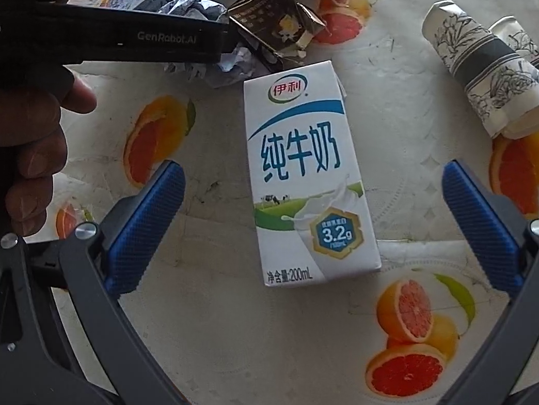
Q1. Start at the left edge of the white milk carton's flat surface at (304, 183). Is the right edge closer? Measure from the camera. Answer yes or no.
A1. Yes

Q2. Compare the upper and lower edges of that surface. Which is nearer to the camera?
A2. Lower

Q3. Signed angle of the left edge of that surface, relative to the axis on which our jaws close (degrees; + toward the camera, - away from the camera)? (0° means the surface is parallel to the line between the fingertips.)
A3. -10

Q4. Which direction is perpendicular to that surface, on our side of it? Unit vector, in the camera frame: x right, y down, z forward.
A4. x=-0.30, y=-0.15, z=-0.94

